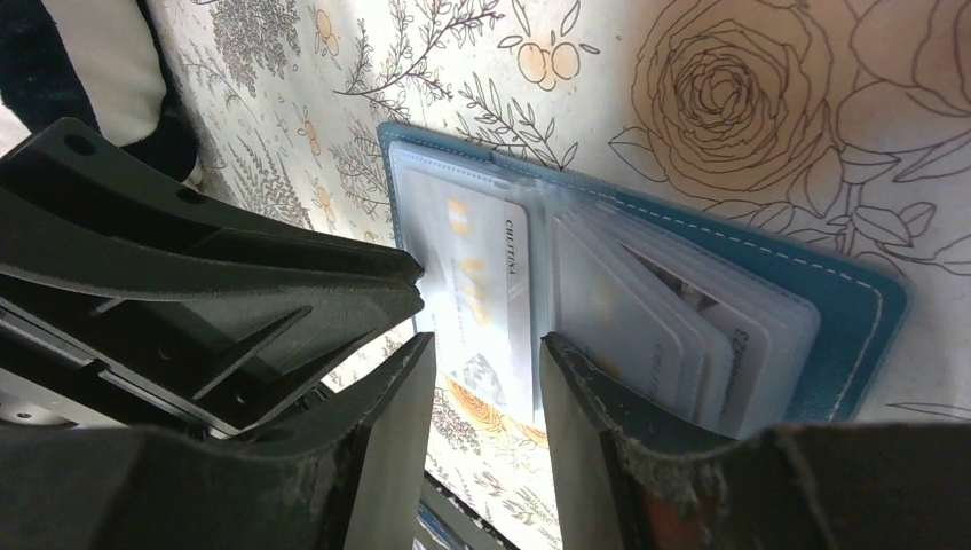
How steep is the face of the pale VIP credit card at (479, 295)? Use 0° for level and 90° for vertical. 4°.
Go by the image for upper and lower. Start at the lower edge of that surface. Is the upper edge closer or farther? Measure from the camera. Closer.
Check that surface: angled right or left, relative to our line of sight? Left.
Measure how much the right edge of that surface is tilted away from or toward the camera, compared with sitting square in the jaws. 42° toward the camera.
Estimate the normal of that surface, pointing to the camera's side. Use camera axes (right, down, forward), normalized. x=-0.68, y=0.43, z=-0.59
